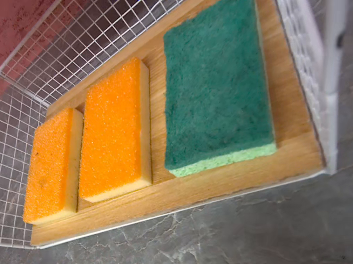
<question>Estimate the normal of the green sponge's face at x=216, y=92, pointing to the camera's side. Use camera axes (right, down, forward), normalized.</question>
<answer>x=-0.51, y=-0.45, z=-0.73</answer>
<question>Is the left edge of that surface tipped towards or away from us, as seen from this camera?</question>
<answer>Away from us.</answer>
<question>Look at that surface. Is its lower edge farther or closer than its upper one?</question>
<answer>Closer.</answer>
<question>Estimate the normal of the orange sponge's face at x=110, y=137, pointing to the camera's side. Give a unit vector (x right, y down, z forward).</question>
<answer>x=-0.48, y=-0.46, z=-0.75</answer>
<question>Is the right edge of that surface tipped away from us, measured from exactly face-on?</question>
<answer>No.</answer>
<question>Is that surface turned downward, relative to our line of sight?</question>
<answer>No.</answer>
